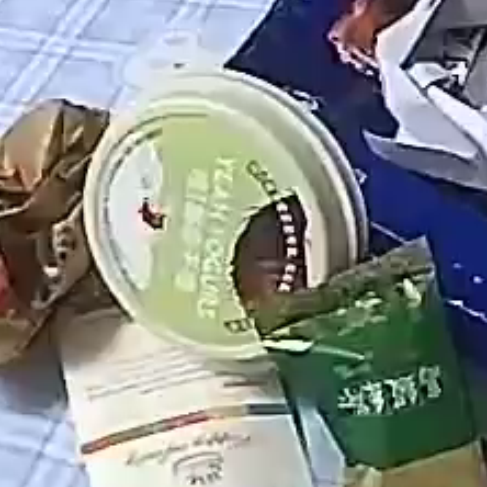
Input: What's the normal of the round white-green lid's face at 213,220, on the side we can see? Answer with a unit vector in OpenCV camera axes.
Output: [-0.45, 0.32, -0.83]
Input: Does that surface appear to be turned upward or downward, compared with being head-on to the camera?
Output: Downward.
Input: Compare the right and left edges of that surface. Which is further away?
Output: The left edge.
